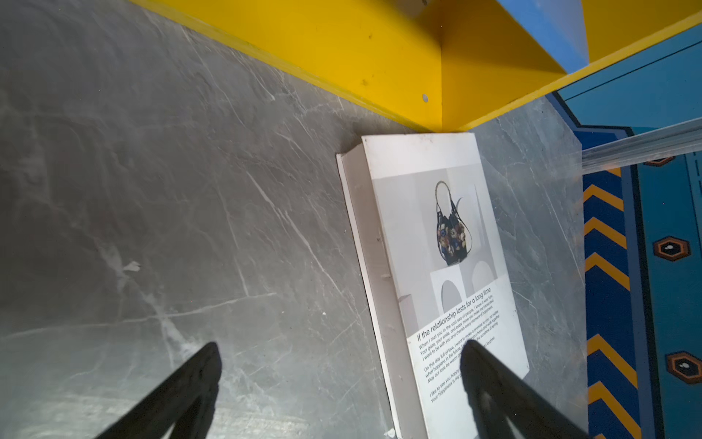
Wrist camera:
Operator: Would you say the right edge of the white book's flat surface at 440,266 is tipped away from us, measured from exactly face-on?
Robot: Yes.
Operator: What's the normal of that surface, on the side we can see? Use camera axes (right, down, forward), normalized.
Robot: [0.53, -0.12, -0.84]
